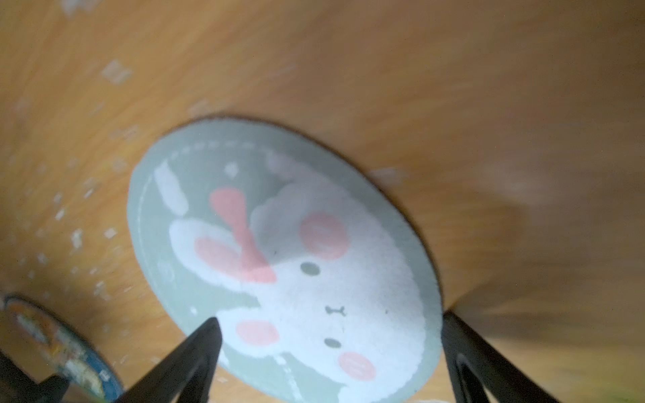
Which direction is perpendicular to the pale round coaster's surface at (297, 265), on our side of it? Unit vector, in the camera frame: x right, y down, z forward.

x=-0.29, y=0.41, z=-0.86

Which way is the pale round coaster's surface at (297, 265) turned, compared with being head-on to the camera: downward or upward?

Down.

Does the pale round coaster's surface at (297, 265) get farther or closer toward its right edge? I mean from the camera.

Closer.

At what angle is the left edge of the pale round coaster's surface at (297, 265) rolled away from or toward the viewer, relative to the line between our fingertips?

Away by 16 deg.

